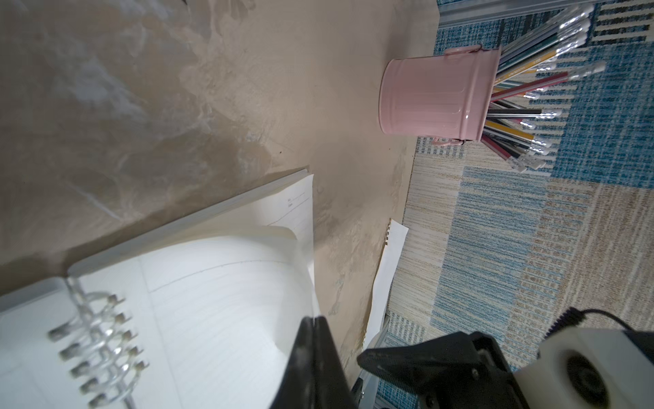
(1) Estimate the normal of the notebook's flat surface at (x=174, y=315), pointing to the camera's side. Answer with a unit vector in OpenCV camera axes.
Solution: (0.84, 0.18, -0.51)
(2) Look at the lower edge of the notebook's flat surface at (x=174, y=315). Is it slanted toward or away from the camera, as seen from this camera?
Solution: Away
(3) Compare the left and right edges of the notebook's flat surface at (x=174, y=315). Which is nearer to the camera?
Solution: Left
